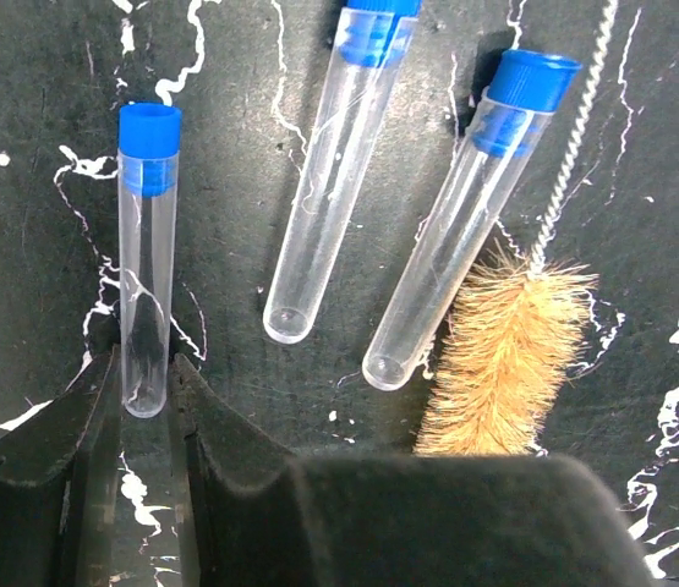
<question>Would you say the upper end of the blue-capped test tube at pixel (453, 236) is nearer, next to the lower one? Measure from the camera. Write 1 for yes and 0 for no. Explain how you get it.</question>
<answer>Ends: upper (547, 53); lower (375, 387)
Axis, lower to upper (right, down, forward): (0.30, -0.80, -0.53)
Result: 1</answer>
